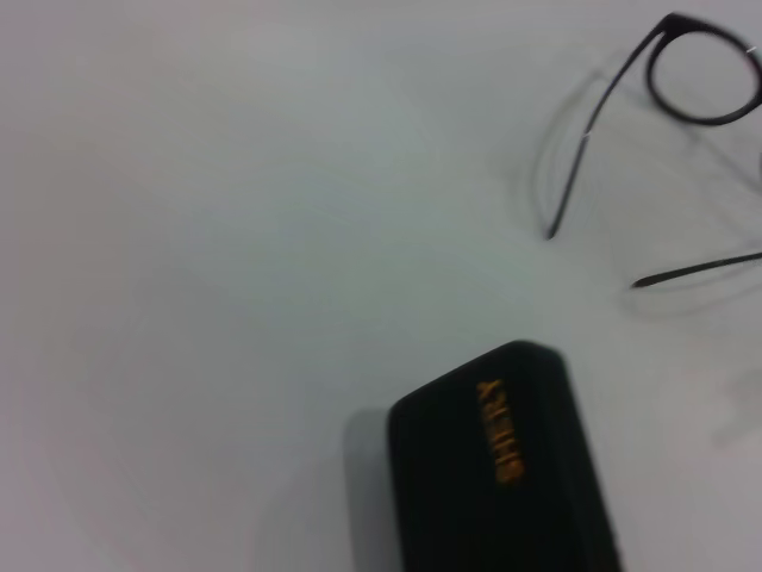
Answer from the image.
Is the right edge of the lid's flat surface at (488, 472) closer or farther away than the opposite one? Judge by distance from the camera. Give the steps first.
Normal (right, down, forward): x=-0.79, y=-0.27, z=-0.55
Result: closer
